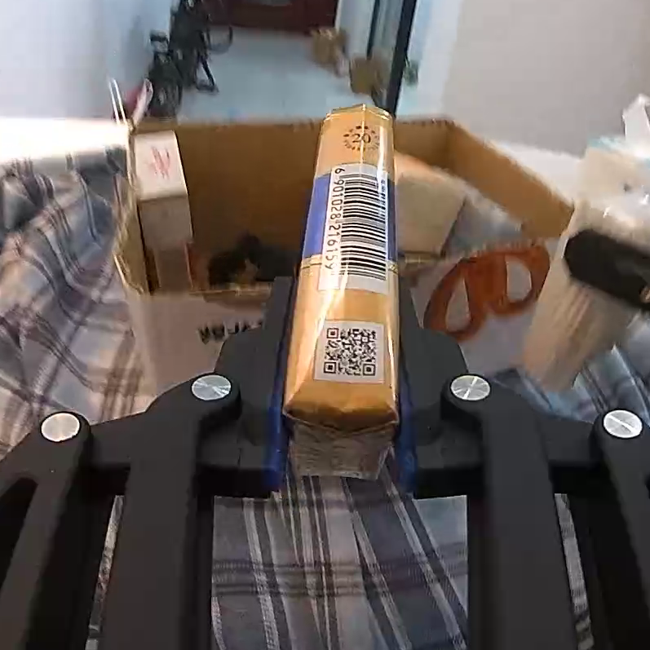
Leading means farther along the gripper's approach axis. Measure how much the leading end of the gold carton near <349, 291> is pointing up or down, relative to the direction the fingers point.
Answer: Up by 22 degrees.
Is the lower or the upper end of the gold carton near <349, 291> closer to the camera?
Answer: Lower.
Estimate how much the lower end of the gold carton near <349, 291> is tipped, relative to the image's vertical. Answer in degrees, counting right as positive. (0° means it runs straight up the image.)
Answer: -5
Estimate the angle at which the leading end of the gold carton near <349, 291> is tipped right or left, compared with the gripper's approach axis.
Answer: Right by 5 degrees.
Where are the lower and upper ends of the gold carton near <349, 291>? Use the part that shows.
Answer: <333, 474> and <363, 105>
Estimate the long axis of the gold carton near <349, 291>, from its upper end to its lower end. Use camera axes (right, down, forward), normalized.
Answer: [-0.10, 0.83, -0.55]
